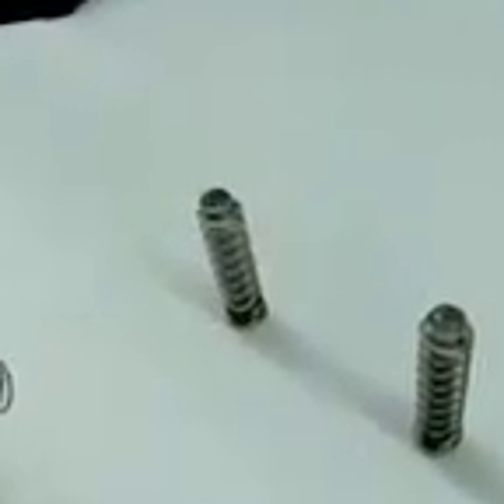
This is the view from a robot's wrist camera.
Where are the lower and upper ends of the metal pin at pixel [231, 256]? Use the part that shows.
[250, 324] and [212, 189]

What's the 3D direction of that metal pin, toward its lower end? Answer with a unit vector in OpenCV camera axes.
[0.18, 0.71, 0.69]

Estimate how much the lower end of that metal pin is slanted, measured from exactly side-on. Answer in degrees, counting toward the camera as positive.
-44

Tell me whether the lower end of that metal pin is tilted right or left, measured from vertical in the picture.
Right

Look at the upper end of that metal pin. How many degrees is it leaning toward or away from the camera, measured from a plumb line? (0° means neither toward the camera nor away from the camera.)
Away by 1 degree

